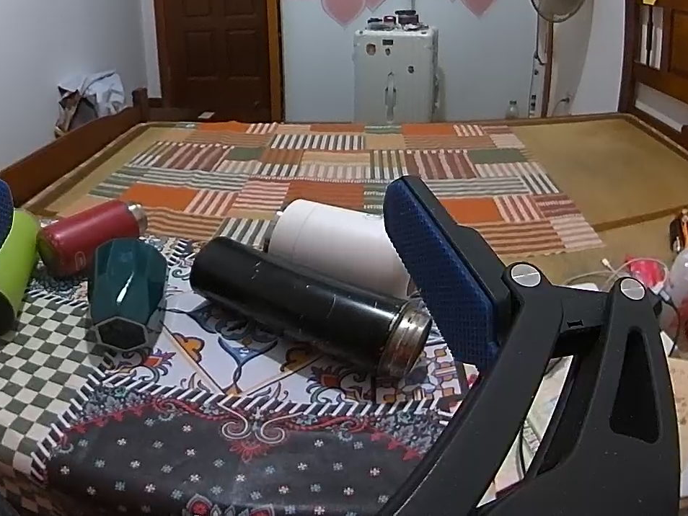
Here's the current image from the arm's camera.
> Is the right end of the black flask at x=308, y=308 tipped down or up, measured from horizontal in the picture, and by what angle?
Down by 22°
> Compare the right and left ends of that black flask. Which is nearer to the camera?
The right end
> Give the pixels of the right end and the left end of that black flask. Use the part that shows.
x=423, y=349 and x=195, y=257
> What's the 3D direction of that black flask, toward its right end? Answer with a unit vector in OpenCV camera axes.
[0.88, 0.31, -0.36]
